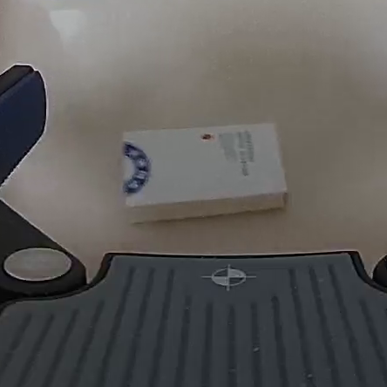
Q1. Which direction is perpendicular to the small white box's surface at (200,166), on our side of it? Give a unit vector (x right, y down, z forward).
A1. [-0.02, -0.28, -0.96]

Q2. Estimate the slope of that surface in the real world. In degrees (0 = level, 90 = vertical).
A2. 3 deg

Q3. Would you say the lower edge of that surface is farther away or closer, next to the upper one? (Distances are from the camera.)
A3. Closer

